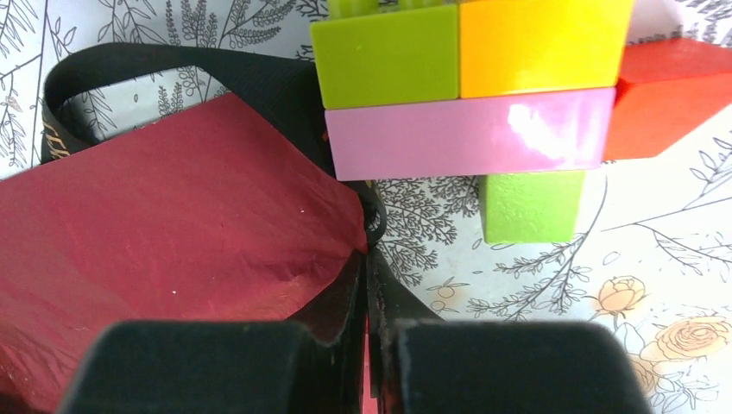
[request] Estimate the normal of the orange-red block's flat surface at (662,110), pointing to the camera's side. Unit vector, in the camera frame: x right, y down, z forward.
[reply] [0.06, 0.94, -0.32]
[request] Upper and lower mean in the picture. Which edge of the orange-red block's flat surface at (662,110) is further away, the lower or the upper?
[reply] lower
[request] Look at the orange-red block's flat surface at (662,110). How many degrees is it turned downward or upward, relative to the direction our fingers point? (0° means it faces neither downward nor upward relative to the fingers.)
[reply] down by 22 degrees
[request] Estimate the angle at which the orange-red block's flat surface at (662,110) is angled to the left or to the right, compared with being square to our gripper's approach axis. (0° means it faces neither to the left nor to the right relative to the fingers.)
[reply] right by 4 degrees
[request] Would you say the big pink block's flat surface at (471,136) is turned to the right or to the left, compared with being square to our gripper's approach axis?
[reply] left
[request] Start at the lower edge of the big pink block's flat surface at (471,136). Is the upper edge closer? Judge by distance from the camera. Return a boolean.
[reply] true
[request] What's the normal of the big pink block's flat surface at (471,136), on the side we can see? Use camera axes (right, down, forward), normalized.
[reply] [-0.15, 0.52, -0.84]
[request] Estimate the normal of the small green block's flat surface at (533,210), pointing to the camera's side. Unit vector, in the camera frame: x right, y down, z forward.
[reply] [-0.17, 0.53, -0.83]
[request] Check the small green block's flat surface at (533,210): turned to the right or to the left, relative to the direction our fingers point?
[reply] left
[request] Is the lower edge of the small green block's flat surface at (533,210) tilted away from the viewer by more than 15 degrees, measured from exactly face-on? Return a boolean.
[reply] true
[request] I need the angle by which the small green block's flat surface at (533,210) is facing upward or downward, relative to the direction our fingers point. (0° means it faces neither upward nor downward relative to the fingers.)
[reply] up by 17 degrees
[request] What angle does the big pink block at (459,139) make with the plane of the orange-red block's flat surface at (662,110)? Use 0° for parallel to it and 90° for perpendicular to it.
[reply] 3 degrees
